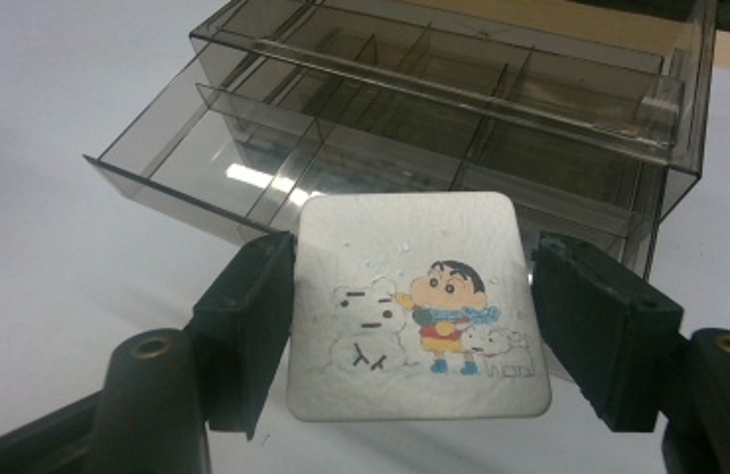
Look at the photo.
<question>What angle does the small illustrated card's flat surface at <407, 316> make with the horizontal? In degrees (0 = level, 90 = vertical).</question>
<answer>7 degrees</answer>
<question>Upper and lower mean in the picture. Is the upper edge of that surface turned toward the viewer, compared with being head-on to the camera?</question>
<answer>no</answer>
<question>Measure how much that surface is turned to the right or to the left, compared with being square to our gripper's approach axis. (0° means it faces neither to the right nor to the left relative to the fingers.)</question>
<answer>left by 2 degrees</answer>
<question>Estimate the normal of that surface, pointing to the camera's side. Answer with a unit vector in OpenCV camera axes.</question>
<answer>(-0.04, -0.44, -0.89)</answer>
